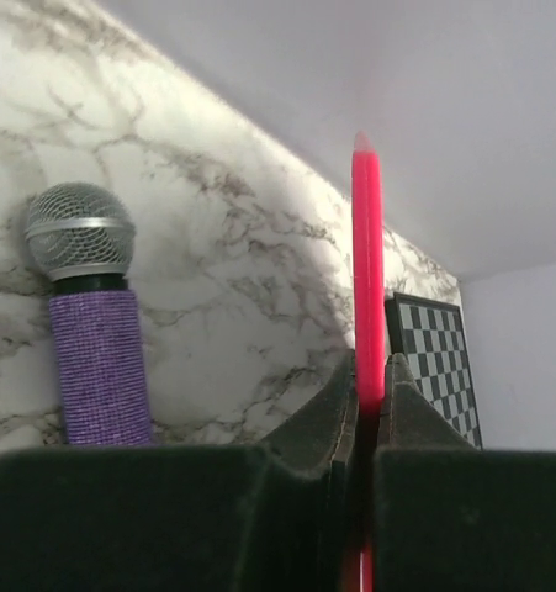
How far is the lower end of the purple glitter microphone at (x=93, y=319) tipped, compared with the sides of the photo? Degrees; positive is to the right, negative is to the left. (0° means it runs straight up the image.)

8

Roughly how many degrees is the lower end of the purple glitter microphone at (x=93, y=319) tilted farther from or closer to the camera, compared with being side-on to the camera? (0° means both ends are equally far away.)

Farther by 1 deg.

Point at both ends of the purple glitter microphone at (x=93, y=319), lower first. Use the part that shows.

(x=112, y=453) and (x=75, y=183)

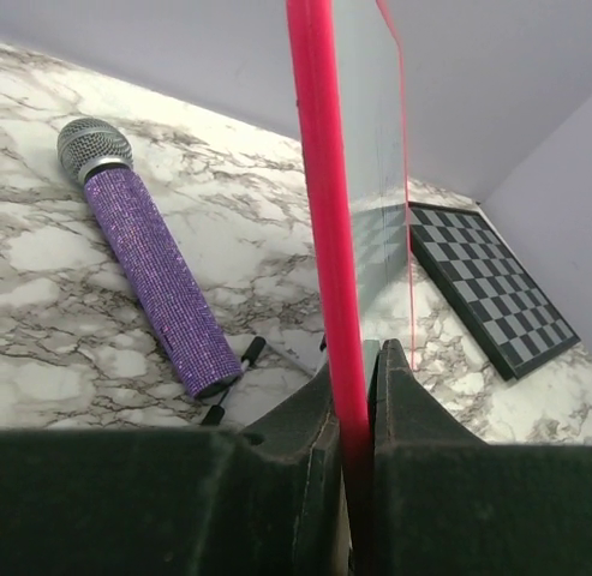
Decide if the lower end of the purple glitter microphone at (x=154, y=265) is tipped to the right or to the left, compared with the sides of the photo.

Right.

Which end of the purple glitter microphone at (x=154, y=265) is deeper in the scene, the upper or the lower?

Upper.

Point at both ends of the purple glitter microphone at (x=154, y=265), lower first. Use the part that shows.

(x=220, y=391) and (x=78, y=119)

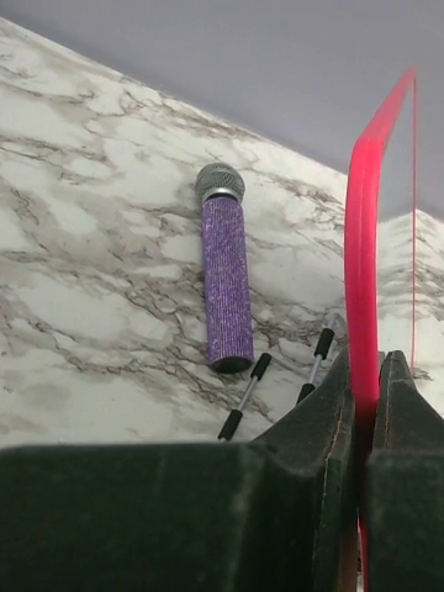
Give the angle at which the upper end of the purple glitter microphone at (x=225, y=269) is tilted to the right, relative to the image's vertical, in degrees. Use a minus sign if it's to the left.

-4

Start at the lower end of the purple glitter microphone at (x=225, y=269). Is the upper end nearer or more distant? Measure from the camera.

More distant.

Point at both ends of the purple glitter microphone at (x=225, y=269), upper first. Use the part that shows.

(x=218, y=163) and (x=233, y=372)

